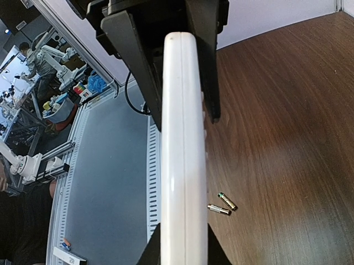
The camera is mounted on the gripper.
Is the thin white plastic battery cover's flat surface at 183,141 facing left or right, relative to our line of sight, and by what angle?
2° right
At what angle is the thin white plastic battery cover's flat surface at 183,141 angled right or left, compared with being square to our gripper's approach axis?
3° right
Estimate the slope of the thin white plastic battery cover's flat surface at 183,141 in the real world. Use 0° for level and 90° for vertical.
30°
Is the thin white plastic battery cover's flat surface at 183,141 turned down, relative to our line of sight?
No
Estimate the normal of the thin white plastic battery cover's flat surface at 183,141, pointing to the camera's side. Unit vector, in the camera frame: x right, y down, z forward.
x=0.00, y=-0.35, z=-0.94
